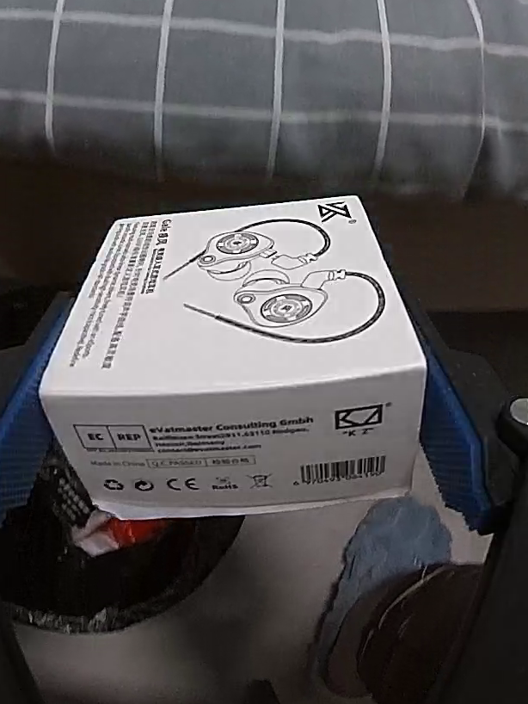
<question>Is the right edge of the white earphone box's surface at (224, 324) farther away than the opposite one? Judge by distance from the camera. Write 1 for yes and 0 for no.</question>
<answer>0</answer>
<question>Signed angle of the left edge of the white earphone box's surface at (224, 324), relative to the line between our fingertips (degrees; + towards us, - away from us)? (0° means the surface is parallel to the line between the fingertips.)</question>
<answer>-6</answer>
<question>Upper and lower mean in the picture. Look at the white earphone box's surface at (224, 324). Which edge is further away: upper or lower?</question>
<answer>The upper edge.</answer>
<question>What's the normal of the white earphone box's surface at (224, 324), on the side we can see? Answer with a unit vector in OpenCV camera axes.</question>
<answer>x=-0.07, y=-0.72, z=-0.69</answer>
